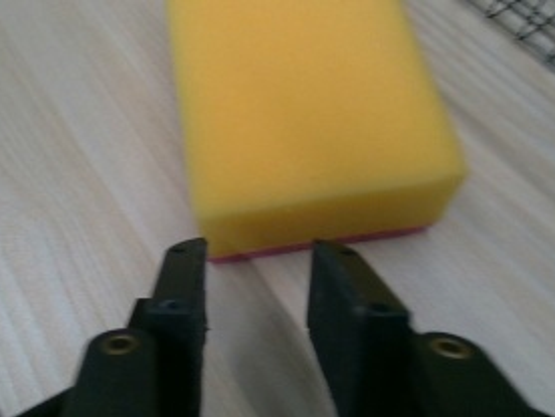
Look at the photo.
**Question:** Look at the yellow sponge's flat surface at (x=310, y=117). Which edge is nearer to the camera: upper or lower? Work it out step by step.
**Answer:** Normal (right, down, forward): x=0.03, y=-0.42, z=-0.91
Result: the lower edge

